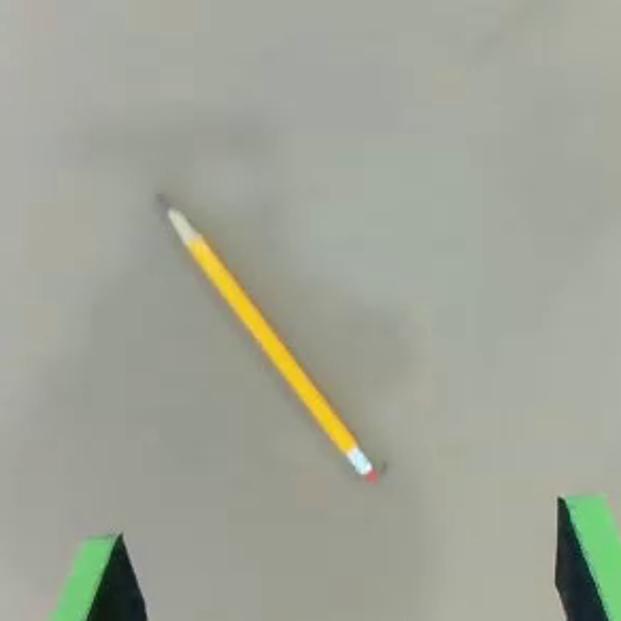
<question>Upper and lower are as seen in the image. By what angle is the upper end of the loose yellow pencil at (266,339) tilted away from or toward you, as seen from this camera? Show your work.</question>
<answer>Ends: upper (160,196); lower (374,480)
Axis, lower to upper (right, down, forward): (-0.59, -0.80, -0.13)
Result: Toward me by 8°</answer>
